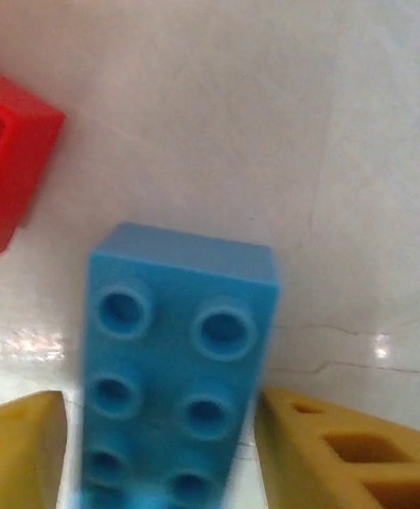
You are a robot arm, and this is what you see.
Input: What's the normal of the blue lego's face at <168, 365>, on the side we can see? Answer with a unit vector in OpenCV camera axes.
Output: (-0.05, 0.34, -0.94)
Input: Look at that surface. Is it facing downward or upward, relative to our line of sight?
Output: Downward
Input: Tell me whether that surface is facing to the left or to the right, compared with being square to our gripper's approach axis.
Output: To the left
